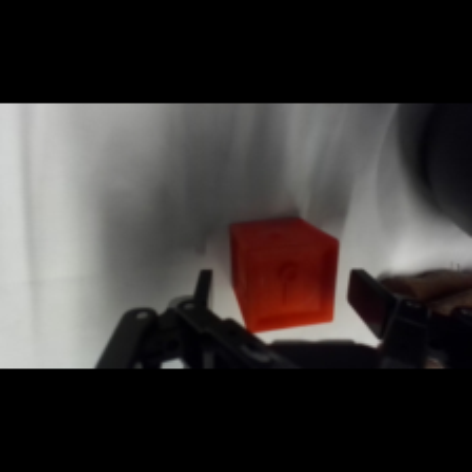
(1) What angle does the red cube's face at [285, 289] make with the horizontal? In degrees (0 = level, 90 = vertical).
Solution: 0°
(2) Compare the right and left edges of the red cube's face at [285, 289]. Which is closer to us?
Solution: left
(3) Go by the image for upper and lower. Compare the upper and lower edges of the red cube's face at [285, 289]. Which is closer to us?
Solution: upper
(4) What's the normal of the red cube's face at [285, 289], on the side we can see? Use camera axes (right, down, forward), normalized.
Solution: (0.15, 0.28, -0.95)
